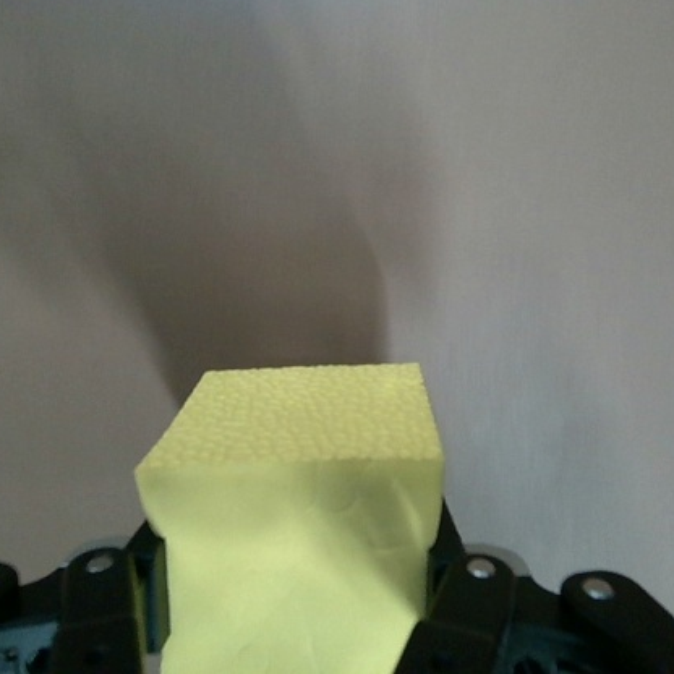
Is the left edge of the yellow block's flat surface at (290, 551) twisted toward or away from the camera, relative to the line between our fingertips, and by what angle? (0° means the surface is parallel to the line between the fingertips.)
1° away from the camera.
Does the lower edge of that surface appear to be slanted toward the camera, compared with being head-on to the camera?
No.
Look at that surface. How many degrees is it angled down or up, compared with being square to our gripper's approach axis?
6° down.
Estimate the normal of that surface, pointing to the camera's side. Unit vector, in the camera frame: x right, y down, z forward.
[-0.03, 0.27, -0.96]
